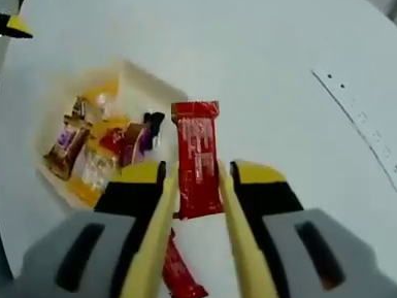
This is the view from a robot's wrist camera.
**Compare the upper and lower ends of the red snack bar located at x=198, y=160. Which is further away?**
upper

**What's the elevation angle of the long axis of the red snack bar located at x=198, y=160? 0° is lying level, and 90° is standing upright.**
1°

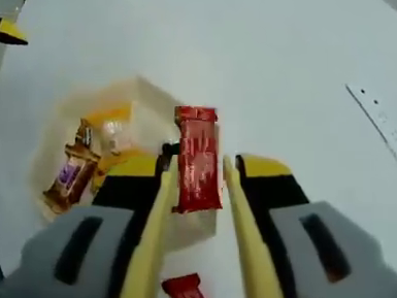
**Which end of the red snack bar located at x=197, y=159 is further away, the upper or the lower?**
upper

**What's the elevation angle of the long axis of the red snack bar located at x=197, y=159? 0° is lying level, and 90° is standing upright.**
4°

